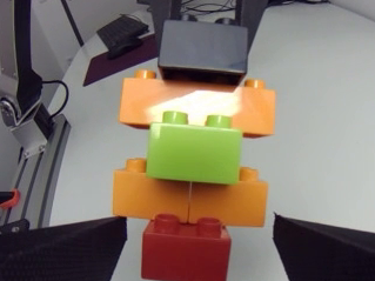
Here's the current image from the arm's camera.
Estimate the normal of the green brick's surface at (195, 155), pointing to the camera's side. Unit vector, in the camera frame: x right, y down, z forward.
(-0.02, 0.02, -1.00)
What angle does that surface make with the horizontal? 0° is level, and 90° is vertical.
52 degrees
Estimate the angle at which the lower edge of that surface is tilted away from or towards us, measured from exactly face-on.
away from us by 4 degrees
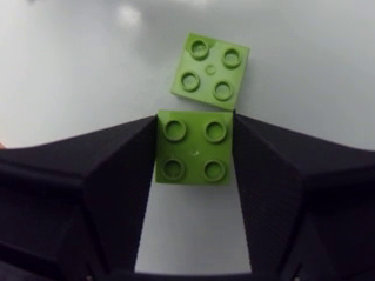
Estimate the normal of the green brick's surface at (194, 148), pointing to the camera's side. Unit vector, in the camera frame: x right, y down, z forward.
(-0.03, 0.13, -0.99)
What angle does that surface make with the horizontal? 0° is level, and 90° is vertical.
6 degrees
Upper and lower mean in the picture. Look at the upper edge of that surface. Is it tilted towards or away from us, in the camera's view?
towards us
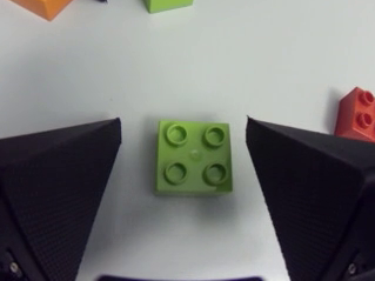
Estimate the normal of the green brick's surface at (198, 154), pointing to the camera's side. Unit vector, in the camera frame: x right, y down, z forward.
(0.14, -0.30, -0.94)
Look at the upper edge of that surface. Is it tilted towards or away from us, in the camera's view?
away from us
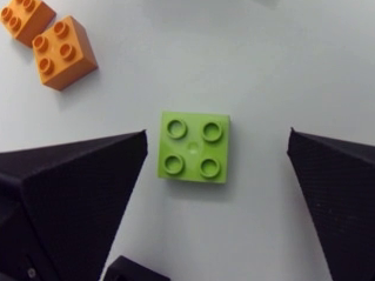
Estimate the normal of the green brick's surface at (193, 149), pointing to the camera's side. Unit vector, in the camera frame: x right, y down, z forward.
(-0.14, -0.04, -0.99)
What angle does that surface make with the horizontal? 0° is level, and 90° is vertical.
2 degrees
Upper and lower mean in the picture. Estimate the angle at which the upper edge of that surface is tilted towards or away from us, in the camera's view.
0 degrees
